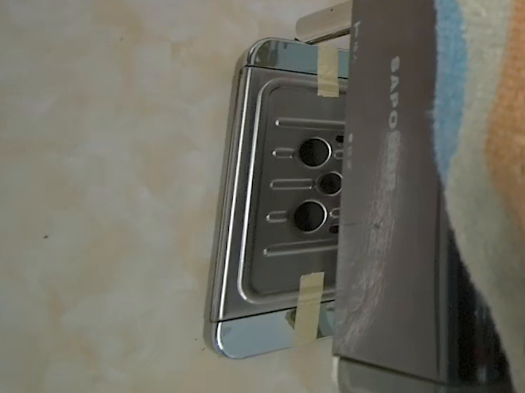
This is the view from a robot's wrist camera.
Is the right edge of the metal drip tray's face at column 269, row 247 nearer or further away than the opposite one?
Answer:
further away
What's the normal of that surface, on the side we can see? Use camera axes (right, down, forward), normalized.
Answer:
x=0.22, y=-0.02, z=-0.98
